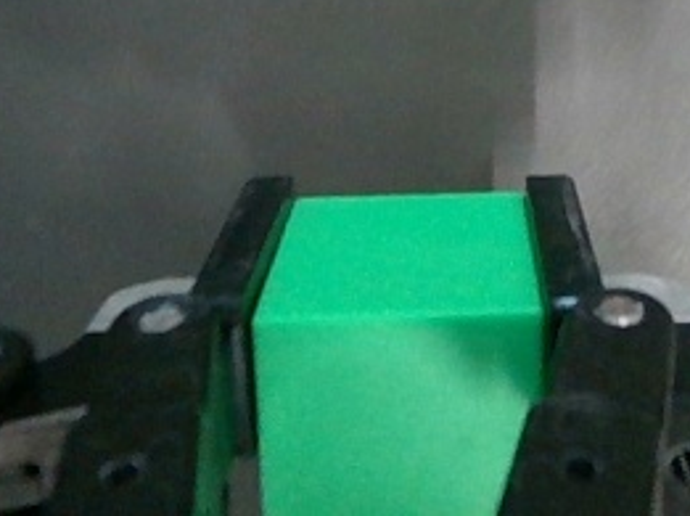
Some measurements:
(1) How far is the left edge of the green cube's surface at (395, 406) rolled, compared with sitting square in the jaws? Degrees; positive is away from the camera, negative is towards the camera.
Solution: -6
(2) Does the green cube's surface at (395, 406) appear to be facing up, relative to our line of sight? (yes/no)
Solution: no
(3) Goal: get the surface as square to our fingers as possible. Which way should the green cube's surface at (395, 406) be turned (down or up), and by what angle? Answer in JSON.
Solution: {"turn": "up", "degrees": 5}
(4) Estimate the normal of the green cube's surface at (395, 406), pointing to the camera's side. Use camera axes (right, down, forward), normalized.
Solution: x=-0.02, y=0.49, z=-0.87
